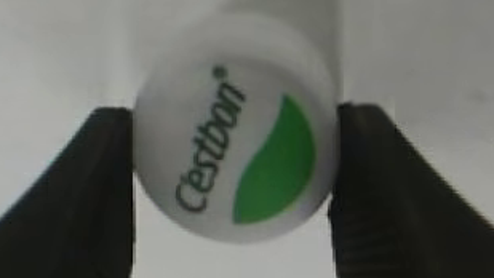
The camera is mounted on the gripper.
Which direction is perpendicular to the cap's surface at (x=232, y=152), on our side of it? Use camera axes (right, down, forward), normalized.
(-0.14, 0.30, -0.94)
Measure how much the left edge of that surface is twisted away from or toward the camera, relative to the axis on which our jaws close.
10 degrees away from the camera
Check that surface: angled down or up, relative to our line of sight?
down
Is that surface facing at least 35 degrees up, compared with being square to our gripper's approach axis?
no
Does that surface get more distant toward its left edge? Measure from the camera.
yes
